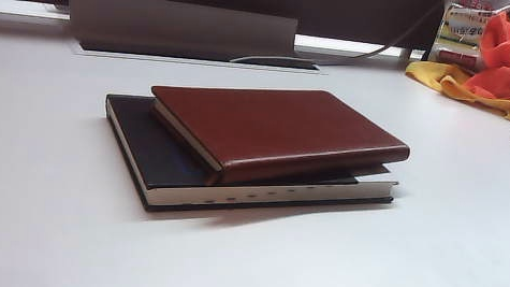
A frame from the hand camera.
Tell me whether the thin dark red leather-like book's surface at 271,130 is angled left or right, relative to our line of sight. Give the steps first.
Normal (right, down, forward): x=0.20, y=-0.89, z=-0.41
Result: right
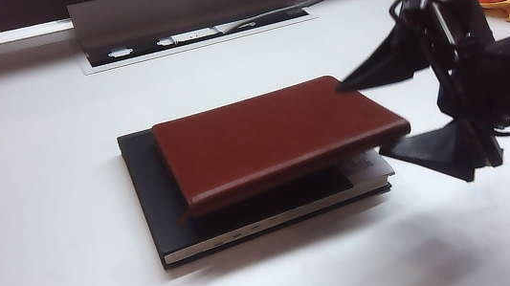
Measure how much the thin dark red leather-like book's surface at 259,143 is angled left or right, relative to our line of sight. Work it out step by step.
Normal (right, down, forward): x=-0.01, y=-0.77, z=-0.64
Result: left by 1°
